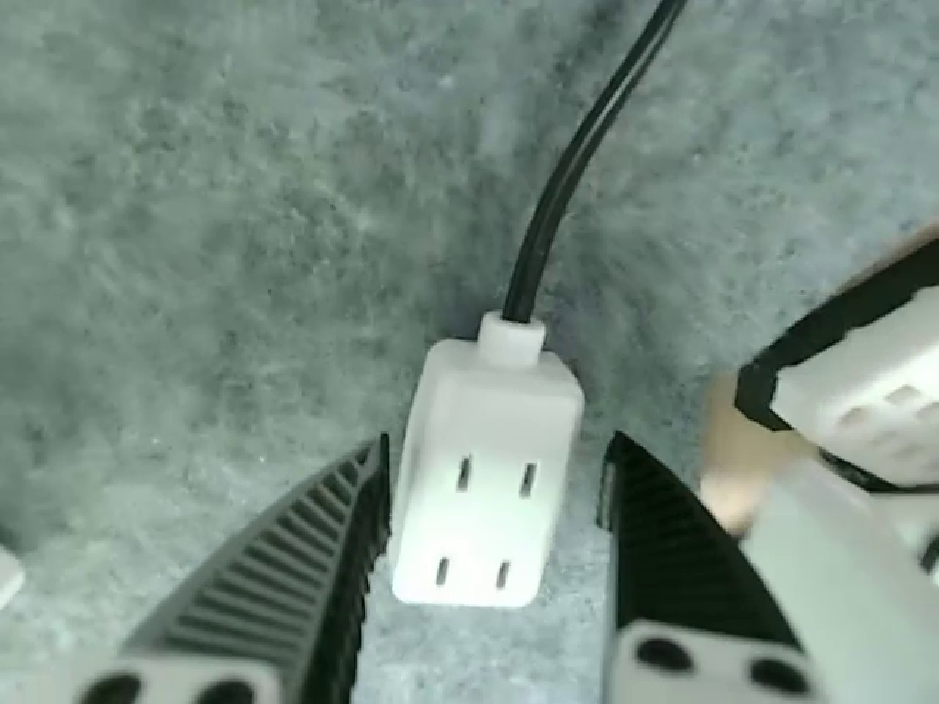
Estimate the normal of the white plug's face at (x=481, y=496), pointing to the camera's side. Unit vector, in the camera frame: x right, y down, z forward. (0.13, 0.35, -0.93)
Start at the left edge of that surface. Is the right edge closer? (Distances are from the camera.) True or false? false
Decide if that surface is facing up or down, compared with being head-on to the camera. down
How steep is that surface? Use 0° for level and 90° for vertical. 4 deg
